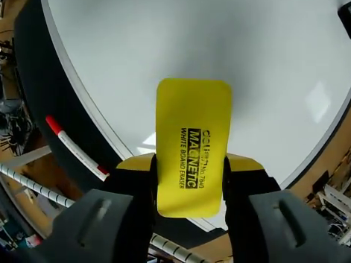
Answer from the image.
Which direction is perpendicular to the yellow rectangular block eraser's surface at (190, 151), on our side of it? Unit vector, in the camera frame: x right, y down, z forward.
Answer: x=-0.06, y=0.20, z=-0.98
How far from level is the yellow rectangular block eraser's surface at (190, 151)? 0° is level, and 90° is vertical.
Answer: 3 deg
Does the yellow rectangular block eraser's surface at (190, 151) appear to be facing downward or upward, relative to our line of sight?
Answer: down
